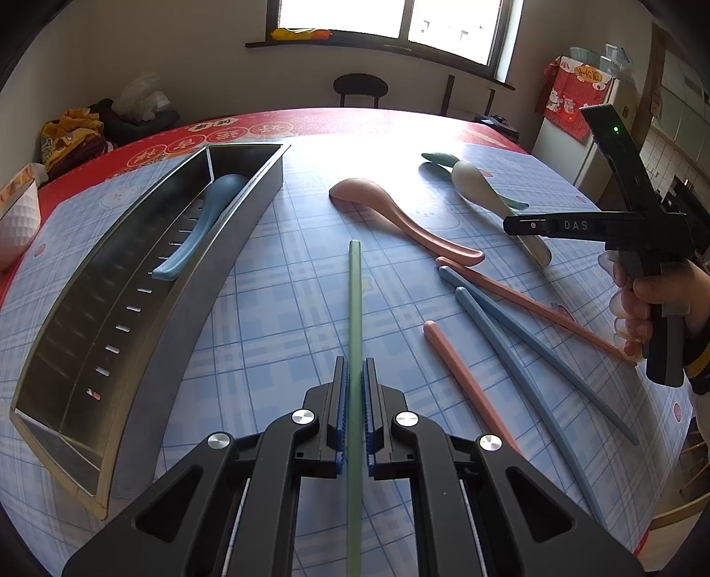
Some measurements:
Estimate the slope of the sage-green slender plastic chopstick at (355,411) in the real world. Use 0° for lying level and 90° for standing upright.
1°
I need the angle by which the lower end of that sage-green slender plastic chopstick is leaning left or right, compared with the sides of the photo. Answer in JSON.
{"direction": "none", "degrees": 0}
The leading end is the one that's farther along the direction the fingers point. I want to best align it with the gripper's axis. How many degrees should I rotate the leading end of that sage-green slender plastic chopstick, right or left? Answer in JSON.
{"turn": "left", "degrees": 1}
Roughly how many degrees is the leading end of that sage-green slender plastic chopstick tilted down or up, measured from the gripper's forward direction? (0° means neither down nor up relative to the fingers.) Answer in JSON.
{"direction": "up", "degrees": 36}
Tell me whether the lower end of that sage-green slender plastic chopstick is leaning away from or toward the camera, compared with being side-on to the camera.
Toward
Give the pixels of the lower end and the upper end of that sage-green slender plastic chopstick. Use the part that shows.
(354,576) and (355,240)
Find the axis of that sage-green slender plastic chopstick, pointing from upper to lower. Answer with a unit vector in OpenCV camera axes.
[0.00, 0.77, -0.64]
